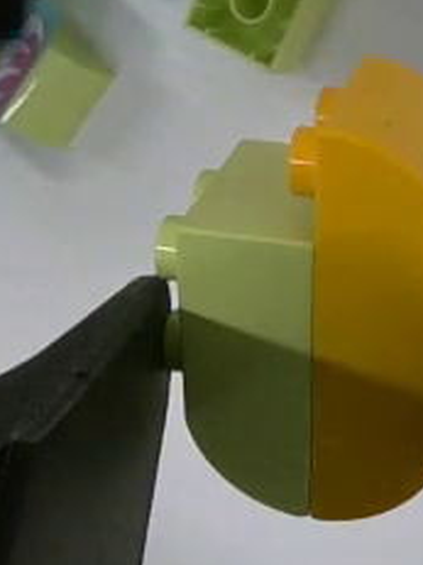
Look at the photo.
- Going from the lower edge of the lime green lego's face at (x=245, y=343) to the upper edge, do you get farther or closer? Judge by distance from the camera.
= closer
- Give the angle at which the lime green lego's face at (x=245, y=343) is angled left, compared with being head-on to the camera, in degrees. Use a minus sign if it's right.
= 21
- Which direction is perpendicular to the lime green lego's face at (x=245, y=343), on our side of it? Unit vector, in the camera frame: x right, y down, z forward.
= [-0.33, 0.46, -0.82]
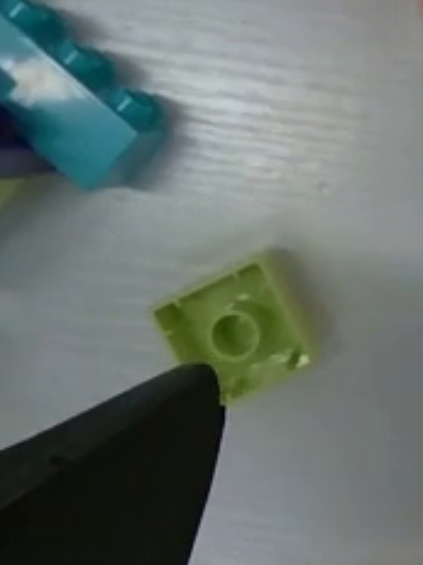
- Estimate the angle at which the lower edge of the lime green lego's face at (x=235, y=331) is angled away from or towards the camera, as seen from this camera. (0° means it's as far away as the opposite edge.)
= 7° away
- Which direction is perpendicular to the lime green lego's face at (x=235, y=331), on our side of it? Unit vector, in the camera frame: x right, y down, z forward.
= [-0.14, 0.07, -0.99]
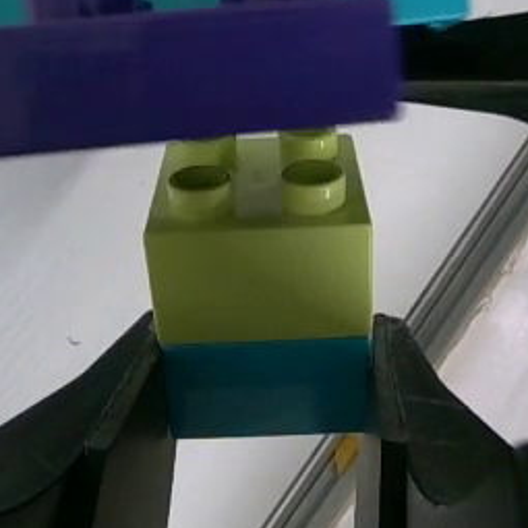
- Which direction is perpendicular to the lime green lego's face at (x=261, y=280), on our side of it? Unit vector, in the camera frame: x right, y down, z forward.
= [0.00, 0.50, -0.87]
